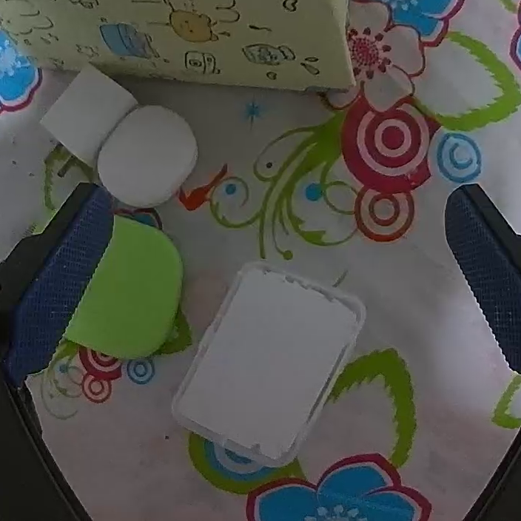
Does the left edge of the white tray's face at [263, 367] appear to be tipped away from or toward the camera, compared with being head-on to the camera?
Away
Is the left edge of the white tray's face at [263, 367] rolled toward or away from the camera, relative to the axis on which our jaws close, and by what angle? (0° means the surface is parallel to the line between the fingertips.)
8 deg away
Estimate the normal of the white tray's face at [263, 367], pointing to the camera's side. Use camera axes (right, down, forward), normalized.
x=-0.17, y=-0.12, z=-0.98
